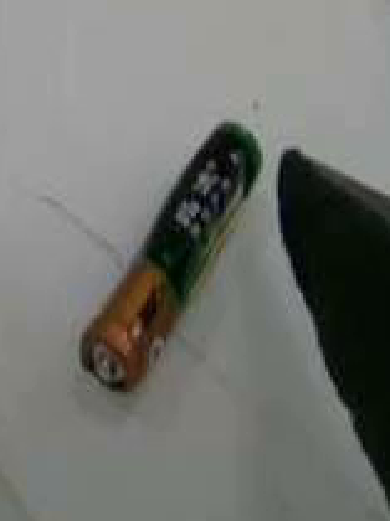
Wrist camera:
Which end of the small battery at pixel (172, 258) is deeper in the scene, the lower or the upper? Upper
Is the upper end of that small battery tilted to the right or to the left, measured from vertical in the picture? Right
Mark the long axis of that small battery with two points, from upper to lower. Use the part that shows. (244, 128) and (101, 384)
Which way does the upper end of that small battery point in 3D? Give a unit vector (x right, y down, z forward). x=0.48, y=-0.67, z=0.57
